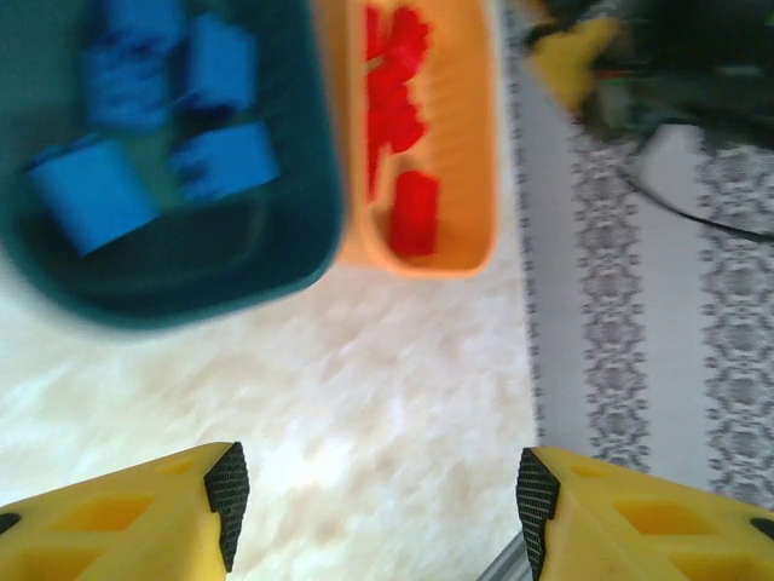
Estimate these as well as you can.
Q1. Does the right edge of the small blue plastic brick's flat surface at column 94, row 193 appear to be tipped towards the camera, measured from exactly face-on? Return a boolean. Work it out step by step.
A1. Normal (right, down, forward): [0.74, -0.02, -0.67]
Result: false

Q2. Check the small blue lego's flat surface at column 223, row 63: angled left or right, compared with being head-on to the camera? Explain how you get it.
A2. Normal (right, down, forward): [0.74, -0.03, -0.67]
Result: right

